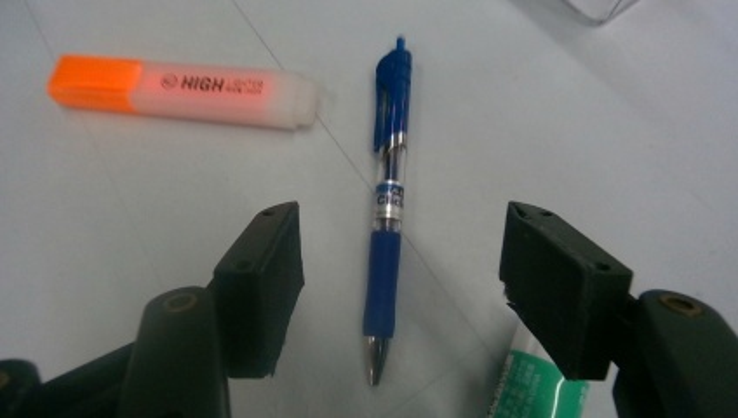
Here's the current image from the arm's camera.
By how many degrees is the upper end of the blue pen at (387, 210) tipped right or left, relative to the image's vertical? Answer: right by 3 degrees
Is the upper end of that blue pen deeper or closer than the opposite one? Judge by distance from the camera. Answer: deeper
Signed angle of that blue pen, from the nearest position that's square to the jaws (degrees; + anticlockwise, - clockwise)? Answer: -5
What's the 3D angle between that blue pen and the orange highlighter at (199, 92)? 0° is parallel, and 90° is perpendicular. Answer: 87 degrees
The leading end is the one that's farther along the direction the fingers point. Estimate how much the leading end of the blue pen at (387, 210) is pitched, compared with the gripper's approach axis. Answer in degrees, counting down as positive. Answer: -54
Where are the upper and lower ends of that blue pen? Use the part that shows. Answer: (397, 37) and (376, 384)
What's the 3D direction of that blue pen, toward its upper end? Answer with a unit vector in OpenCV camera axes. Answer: (0.07, -0.94, 0.32)
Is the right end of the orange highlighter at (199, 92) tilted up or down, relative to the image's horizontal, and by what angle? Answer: down by 5 degrees
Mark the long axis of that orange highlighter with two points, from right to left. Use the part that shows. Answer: (317, 102) and (46, 79)
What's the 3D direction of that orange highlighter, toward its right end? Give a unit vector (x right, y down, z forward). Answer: (0.99, 0.10, -0.07)
